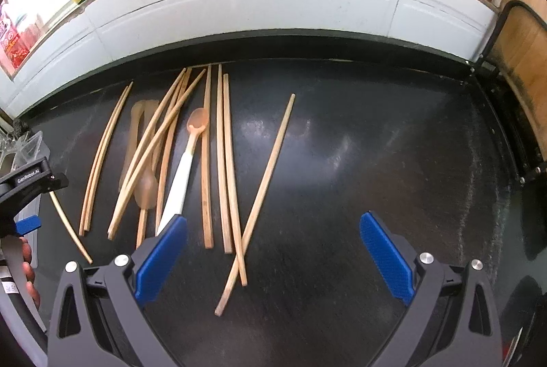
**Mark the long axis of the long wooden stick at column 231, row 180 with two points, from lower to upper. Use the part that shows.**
column 244, row 286 and column 226, row 73

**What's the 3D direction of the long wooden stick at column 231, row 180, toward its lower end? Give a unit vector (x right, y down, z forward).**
[0.16, 0.93, -0.34]

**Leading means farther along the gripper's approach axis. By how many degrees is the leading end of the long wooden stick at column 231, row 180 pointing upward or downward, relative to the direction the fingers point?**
48° up.

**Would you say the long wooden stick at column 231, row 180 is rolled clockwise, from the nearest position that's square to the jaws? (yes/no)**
No.

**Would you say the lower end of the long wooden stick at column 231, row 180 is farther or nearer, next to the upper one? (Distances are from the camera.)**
Nearer.

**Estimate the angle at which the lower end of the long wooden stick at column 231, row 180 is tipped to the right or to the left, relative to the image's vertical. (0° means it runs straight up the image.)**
5° right.

